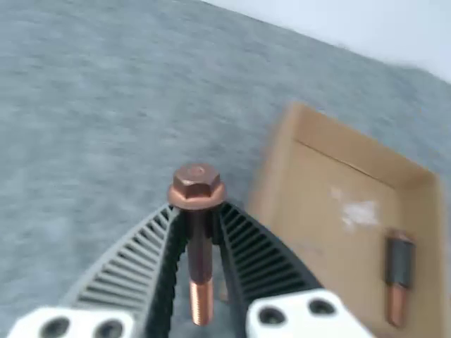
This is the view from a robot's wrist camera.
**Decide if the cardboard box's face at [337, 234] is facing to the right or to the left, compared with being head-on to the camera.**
right

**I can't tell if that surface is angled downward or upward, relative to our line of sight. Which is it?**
up

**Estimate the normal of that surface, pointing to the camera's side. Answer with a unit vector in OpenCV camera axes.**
x=0.31, y=-0.43, z=-0.85

